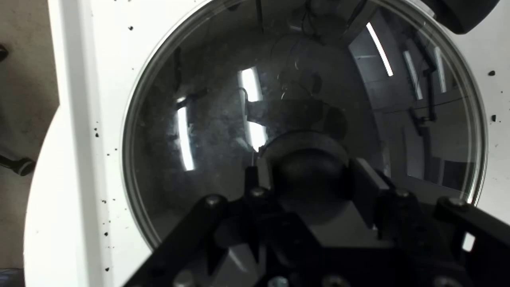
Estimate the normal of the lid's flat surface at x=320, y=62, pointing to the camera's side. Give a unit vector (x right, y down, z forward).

(-0.02, 0.10, -0.99)

